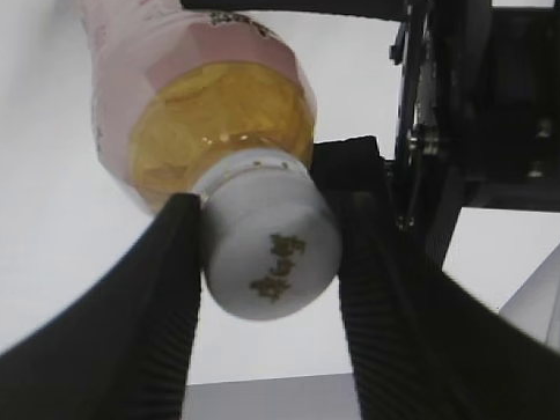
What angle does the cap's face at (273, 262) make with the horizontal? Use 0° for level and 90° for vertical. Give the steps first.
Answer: Normal (right, down, forward): x=0.17, y=0.39, z=-0.90
Up: x=0.43, y=0.63, z=-0.65
Result: 25°
